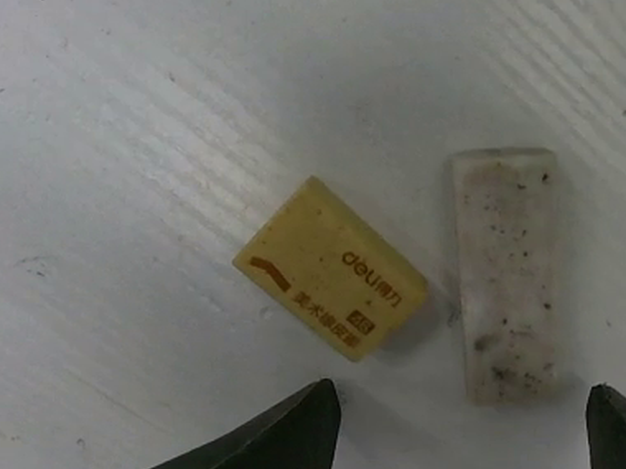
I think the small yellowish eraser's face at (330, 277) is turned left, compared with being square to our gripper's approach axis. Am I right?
No
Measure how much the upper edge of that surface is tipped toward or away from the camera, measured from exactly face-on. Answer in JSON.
{"direction": "toward", "degrees": 18}
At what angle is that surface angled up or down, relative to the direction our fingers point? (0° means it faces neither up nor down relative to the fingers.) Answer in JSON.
{"direction": "up", "degrees": 28}
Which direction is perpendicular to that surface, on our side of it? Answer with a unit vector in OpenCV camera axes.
(-0.10, 0.25, -0.96)
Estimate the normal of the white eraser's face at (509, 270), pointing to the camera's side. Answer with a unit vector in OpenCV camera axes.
(-0.20, 0.30, -0.93)
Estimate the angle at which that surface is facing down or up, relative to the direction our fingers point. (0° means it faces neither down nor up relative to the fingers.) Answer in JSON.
{"direction": "up", "degrees": 26}
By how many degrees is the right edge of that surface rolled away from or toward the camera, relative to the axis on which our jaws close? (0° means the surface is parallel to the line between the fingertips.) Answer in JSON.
{"direction": "away", "degrees": 3}
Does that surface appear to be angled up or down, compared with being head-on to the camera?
Down
